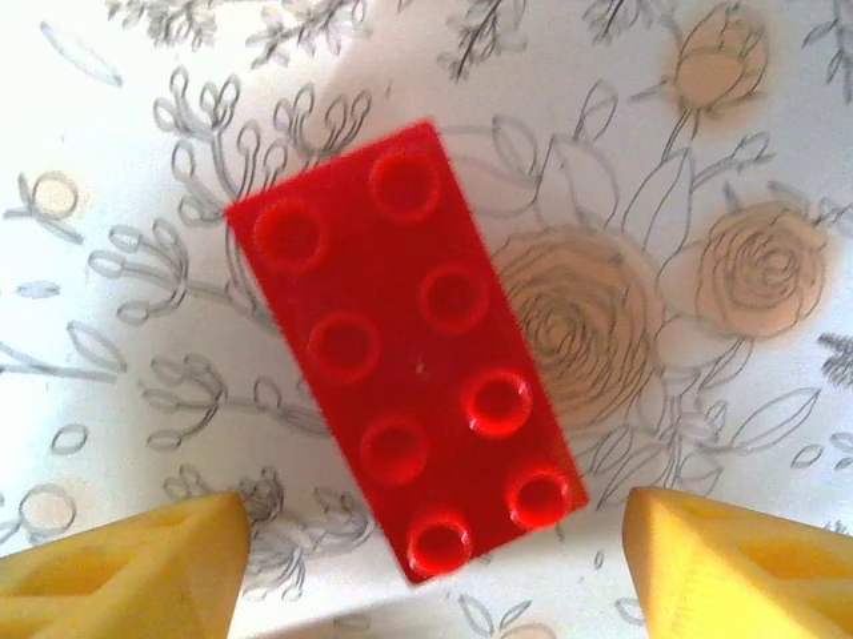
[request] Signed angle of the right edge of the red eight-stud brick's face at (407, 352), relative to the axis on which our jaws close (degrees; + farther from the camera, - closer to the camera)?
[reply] 4
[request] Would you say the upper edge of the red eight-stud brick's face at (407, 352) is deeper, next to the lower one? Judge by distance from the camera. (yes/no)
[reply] no
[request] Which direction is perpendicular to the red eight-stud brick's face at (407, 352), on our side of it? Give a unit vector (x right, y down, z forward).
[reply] x=0.07, y=0.13, z=-0.99
